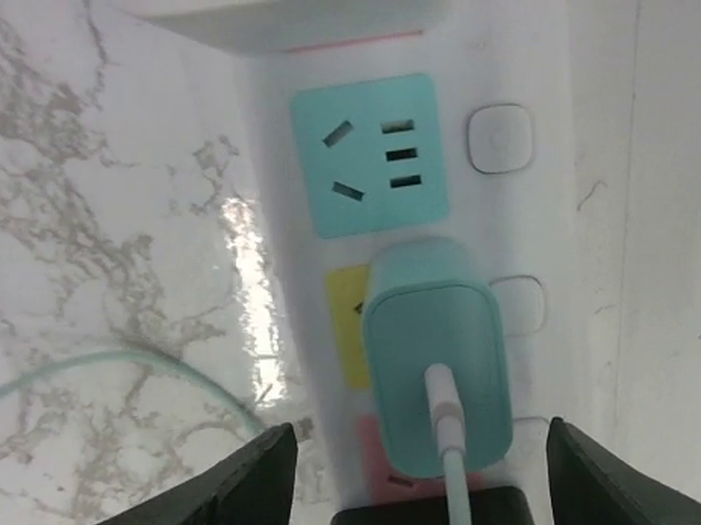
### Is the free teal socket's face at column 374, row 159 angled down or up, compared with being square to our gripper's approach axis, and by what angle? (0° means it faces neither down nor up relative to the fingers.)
up by 29 deg

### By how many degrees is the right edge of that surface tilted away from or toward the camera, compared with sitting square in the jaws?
away from the camera by 3 deg

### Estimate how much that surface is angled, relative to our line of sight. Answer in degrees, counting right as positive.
-1

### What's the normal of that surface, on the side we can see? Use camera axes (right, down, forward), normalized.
[-0.06, 0.21, -0.98]

